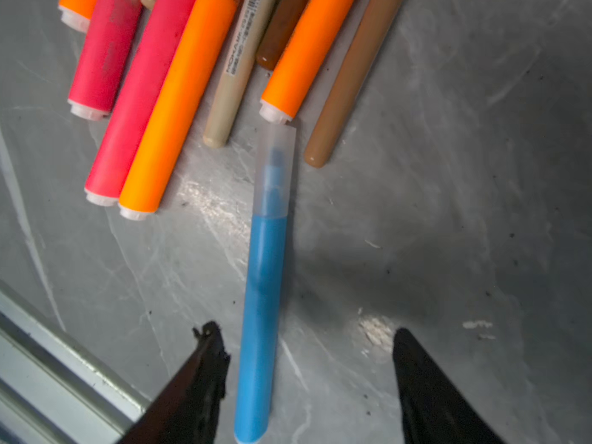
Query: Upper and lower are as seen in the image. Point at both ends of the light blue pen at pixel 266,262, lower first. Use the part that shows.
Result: 250,443 and 279,123
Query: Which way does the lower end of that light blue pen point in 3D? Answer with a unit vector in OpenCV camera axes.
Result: [-0.10, 0.97, 0.22]
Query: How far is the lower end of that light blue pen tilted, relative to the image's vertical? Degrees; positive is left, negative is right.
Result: 5
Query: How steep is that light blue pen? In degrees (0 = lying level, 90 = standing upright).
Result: 0°
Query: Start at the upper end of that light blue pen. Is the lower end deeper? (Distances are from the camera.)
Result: yes
